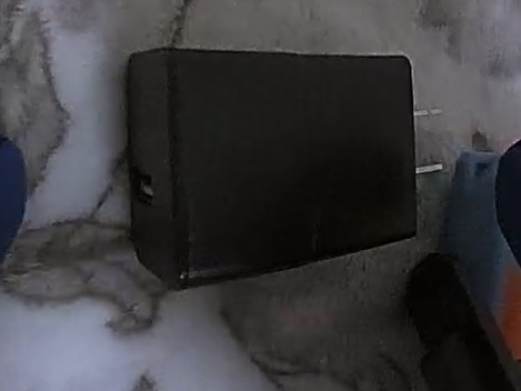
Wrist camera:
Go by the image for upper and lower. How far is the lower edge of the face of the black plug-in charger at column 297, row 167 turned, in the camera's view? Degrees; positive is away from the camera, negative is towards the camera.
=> 5
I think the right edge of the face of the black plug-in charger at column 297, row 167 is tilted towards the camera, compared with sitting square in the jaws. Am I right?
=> no
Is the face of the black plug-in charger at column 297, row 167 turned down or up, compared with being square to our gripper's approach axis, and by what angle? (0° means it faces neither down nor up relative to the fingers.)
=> up by 28°
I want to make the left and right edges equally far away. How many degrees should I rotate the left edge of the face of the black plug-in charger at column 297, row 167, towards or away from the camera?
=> turn it away from the camera by 26°
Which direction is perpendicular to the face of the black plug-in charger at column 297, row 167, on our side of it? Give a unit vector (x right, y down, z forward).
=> [0.38, 0.13, -0.91]
